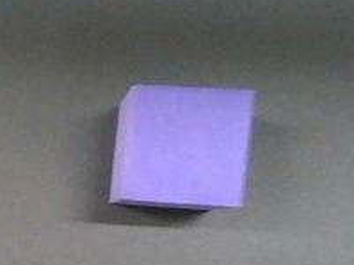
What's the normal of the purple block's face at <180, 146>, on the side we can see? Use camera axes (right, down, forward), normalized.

(0.15, -0.12, -0.98)

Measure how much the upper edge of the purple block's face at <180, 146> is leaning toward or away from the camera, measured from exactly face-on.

Away by 6 degrees

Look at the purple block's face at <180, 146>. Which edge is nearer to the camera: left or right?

Left

